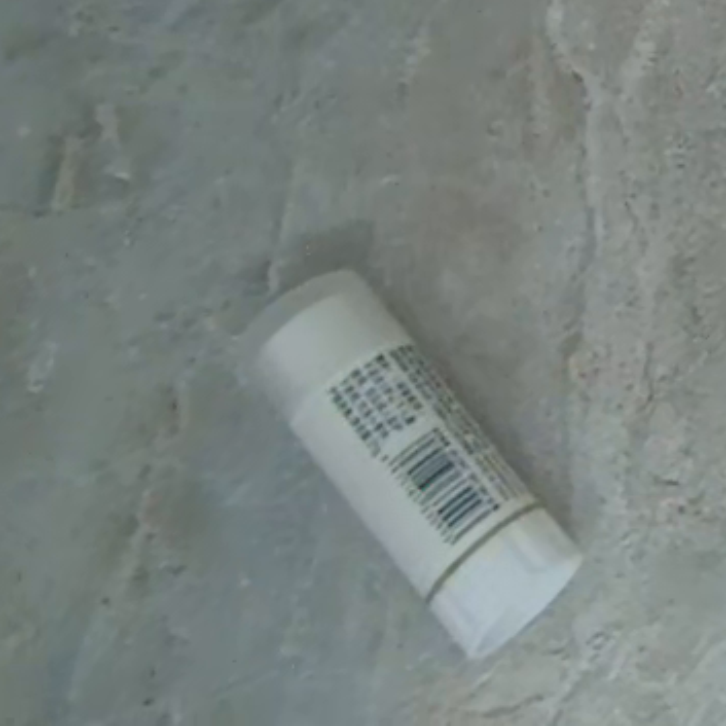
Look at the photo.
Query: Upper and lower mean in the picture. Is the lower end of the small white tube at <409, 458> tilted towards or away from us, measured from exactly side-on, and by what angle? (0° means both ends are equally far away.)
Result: 19° towards.
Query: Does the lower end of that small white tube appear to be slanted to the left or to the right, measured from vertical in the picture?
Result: Right.
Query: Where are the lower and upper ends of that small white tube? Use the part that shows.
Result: <531, 619> and <286, 295>
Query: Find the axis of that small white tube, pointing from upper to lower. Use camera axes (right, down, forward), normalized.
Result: x=0.55, y=0.75, z=-0.38
